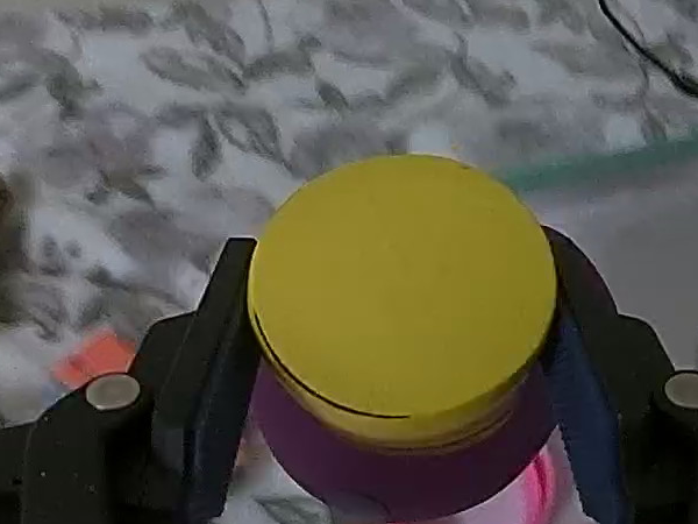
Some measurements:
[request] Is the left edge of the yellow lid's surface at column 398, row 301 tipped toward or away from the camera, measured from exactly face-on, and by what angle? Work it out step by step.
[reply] Normal (right, down, forward): x=0.08, y=-0.41, z=-0.91
Result: 9 degrees toward.
